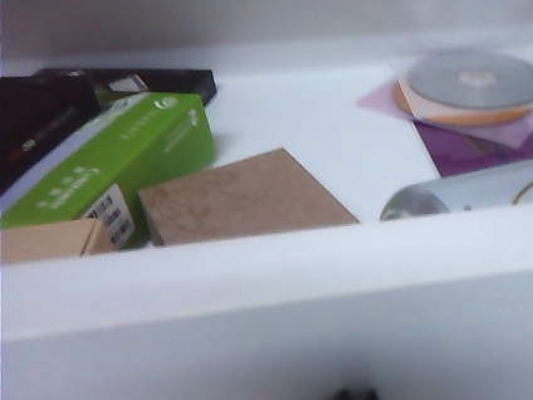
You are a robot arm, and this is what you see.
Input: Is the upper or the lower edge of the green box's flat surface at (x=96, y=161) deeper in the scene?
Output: The upper edge.
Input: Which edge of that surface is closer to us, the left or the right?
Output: The right edge.
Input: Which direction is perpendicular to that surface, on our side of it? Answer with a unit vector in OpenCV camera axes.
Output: x=-0.08, y=-0.83, z=-0.55
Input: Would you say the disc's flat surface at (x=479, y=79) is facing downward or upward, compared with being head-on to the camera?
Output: Upward.
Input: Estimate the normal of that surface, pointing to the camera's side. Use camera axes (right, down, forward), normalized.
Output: x=-0.13, y=-0.82, z=-0.56
